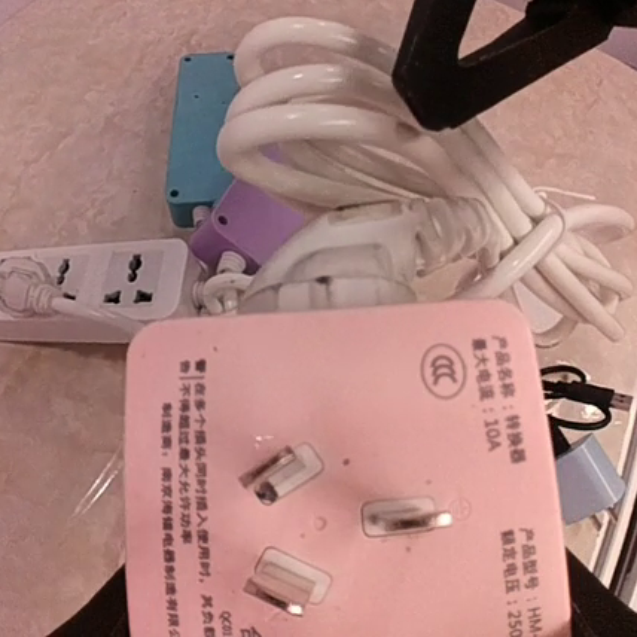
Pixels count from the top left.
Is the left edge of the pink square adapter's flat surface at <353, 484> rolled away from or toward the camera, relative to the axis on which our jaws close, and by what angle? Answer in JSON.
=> {"direction": "none", "degrees": 0}
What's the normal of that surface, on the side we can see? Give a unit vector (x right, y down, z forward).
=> x=-0.05, y=-0.32, z=-0.95
